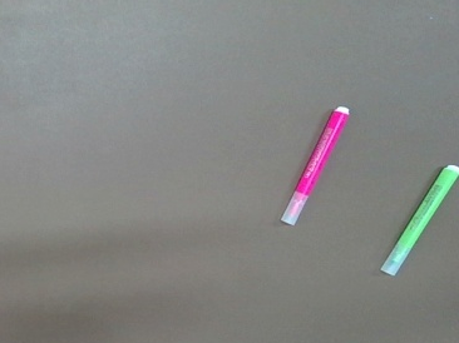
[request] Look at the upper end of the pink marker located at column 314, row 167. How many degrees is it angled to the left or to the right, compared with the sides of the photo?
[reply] Right by 26°
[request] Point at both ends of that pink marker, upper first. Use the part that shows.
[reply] column 344, row 106 and column 287, row 223
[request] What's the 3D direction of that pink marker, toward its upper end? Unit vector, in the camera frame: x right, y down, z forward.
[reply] [0.38, -0.93, -0.02]
